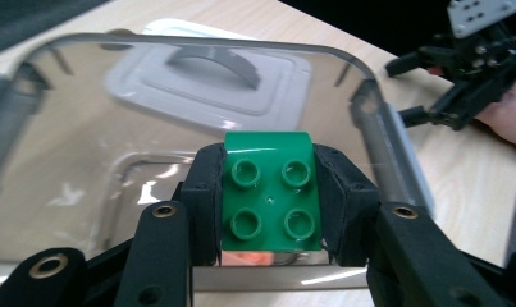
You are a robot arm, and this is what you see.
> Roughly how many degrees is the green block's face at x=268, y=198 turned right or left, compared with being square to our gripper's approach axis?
3 degrees left
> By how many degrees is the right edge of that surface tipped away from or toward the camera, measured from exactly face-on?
2 degrees away
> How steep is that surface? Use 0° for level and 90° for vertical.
15 degrees
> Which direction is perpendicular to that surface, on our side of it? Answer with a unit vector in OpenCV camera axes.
x=0.01, y=-0.30, z=-0.96
